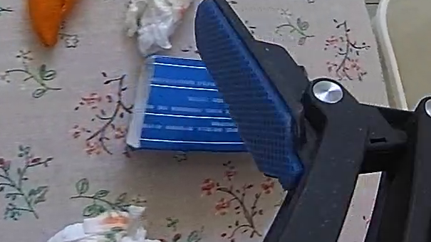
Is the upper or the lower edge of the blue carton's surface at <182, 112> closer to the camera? the lower edge
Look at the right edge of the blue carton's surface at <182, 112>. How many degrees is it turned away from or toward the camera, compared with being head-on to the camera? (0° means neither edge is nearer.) away from the camera by 22°
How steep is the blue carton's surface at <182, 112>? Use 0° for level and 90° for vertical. 1°
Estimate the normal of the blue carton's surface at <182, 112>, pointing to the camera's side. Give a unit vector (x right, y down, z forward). [0.43, -0.18, -0.88]
